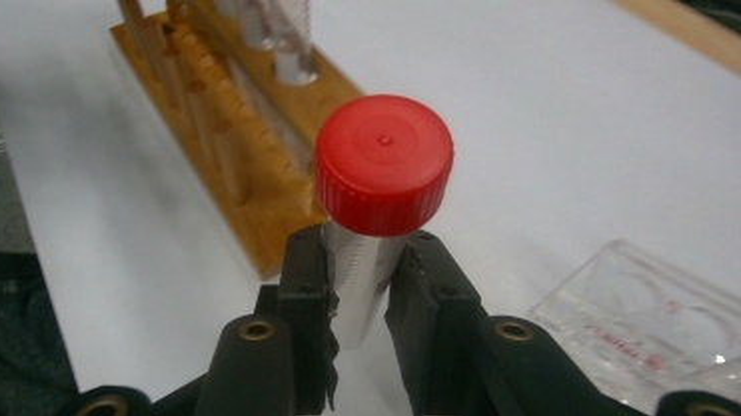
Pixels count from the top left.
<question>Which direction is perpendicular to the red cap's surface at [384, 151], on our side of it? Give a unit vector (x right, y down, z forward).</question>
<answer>x=0.08, y=-0.54, z=-0.84</answer>
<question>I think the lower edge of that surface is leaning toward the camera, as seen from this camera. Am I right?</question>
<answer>yes</answer>
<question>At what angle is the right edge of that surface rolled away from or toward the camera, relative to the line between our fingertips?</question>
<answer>toward the camera by 2°</answer>
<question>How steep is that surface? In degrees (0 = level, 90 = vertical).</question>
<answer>4°</answer>
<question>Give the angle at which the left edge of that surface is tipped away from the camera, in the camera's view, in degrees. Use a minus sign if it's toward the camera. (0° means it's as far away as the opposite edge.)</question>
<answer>-7</answer>
